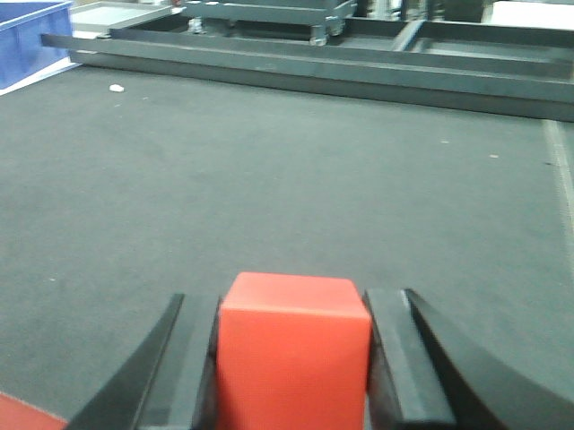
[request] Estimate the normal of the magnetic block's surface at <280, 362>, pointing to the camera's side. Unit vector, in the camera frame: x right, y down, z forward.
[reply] [0.03, 0.13, -0.99]
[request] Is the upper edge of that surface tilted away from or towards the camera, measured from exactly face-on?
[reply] Towards.
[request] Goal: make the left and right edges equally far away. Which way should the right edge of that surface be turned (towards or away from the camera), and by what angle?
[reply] Turn it 1 degree towards the camera.
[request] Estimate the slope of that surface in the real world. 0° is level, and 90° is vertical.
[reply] 63 degrees.
